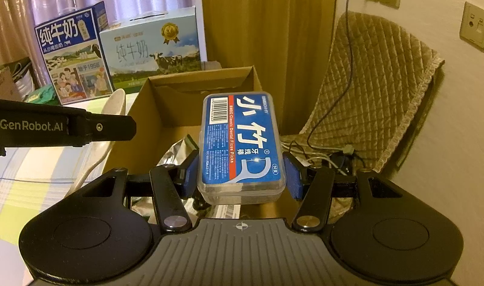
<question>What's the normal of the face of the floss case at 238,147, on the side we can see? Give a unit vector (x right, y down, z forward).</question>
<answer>x=-0.01, y=-0.57, z=-0.82</answer>
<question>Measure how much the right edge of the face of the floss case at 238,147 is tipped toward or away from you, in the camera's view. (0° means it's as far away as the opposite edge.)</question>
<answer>2° toward me</answer>
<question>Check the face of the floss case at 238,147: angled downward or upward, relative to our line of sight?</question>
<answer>upward</answer>
